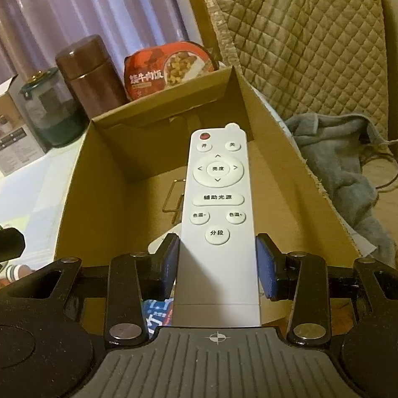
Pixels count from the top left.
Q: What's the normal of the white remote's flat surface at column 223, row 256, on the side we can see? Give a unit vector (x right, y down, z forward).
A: (-0.09, -0.65, -0.76)
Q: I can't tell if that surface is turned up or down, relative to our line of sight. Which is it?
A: Up.
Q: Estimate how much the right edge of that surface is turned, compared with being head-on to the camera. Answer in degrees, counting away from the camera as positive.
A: -2
